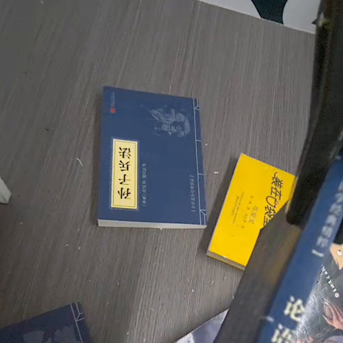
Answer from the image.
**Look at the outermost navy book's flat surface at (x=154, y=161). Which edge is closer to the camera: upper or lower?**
lower

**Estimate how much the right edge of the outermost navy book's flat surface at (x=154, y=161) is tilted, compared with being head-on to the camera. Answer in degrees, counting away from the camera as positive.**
6

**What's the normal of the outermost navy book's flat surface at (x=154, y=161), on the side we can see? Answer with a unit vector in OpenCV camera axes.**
(0.13, -0.58, -0.81)

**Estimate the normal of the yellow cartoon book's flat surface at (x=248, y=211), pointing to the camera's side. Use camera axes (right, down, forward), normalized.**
(0.13, -0.58, -0.81)

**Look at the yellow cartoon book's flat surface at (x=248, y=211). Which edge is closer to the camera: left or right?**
left

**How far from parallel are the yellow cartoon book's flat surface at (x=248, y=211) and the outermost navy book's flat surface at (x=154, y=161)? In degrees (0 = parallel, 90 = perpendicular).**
0°

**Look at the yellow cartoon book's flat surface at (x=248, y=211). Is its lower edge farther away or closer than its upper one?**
closer

